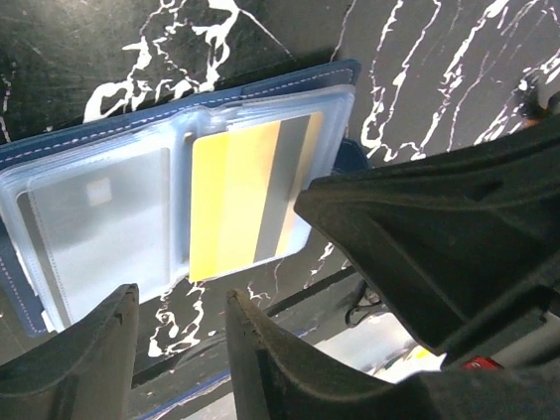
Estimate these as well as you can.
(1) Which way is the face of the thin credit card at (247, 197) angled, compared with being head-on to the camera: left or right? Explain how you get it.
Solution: Normal (right, down, forward): x=0.53, y=0.64, z=-0.55
Result: Right
